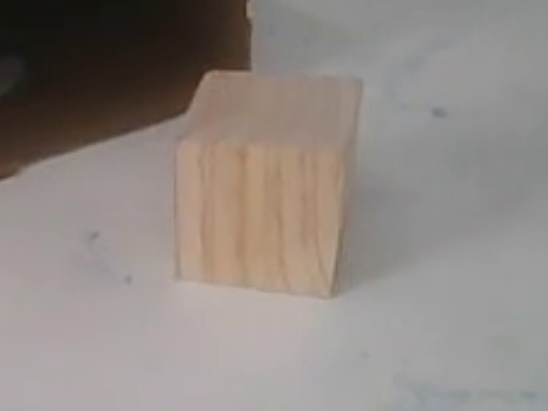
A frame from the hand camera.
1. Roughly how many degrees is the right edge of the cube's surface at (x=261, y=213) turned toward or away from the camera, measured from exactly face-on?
8° toward the camera.
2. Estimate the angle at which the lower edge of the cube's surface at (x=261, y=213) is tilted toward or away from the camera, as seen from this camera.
27° away from the camera.
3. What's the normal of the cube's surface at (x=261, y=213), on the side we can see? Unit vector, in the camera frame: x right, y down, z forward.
x=-0.12, y=0.44, z=-0.89
